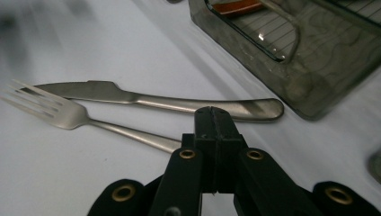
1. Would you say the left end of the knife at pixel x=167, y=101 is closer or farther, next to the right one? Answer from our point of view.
farther
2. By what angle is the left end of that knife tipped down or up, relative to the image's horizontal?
up by 7 deg
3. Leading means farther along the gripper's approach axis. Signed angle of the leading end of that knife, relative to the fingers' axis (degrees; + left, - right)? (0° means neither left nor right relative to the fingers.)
75
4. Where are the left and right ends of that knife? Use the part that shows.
x=35, y=85 and x=283, y=115
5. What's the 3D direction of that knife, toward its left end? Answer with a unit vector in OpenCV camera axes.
[-0.97, -0.12, 0.22]
